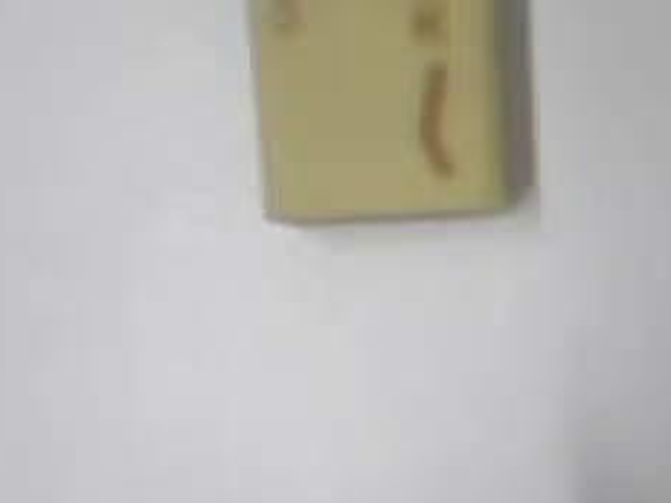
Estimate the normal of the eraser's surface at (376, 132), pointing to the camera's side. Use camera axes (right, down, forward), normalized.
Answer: (-0.20, 0.06, -0.98)
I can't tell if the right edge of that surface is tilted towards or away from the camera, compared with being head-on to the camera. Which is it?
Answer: towards
